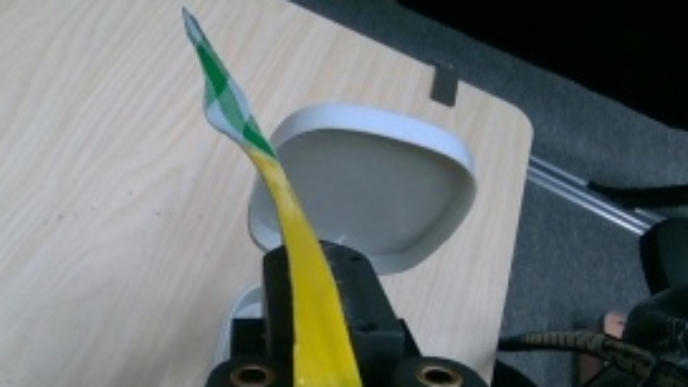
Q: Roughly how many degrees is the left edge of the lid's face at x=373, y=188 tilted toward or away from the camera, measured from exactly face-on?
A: away from the camera by 1°
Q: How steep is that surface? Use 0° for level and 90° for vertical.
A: 89°
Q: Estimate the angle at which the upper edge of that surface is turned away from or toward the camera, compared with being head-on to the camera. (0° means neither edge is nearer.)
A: toward the camera by 51°
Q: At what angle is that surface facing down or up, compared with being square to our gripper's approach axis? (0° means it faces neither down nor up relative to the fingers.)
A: down by 41°
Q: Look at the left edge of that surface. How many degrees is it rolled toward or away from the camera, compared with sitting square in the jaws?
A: away from the camera by 7°
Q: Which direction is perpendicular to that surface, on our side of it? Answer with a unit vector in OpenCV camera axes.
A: x=-0.04, y=0.78, z=-0.62
